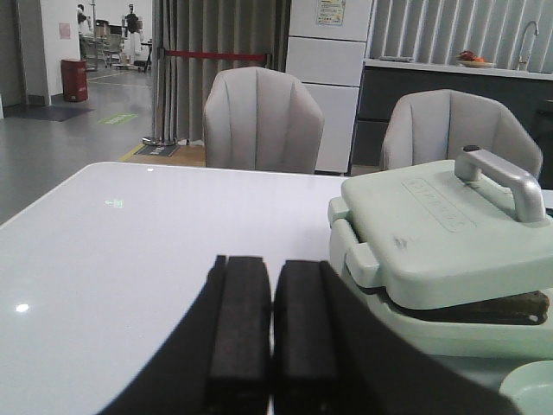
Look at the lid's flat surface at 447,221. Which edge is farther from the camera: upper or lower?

The upper edge.

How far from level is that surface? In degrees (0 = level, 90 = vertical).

16°.

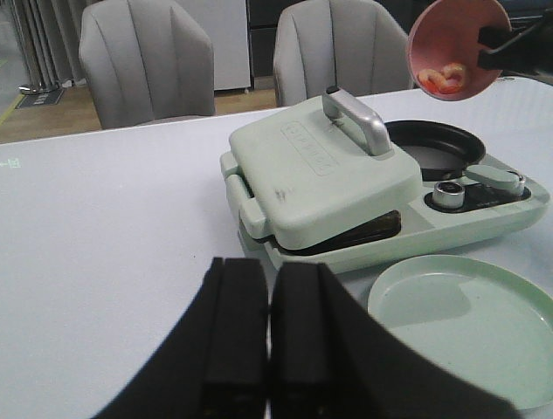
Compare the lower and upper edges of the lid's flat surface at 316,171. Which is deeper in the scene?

The upper edge.

